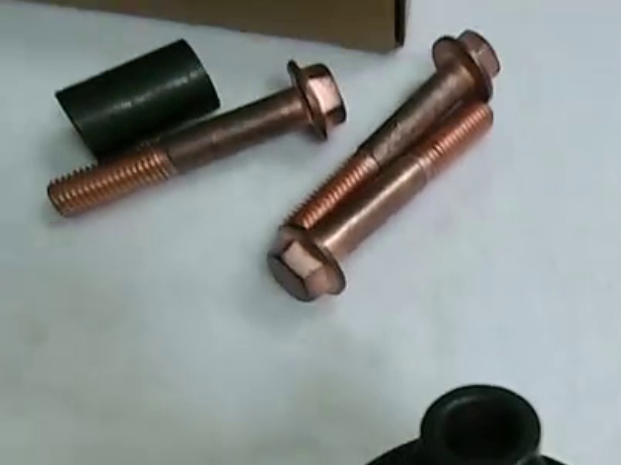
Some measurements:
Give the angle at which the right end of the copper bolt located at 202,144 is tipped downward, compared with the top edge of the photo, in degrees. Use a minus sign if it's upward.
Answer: -21
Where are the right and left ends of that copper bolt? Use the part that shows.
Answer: 340,93 and 52,202
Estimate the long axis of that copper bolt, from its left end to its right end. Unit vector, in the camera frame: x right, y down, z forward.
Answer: [0.92, -0.40, -0.01]
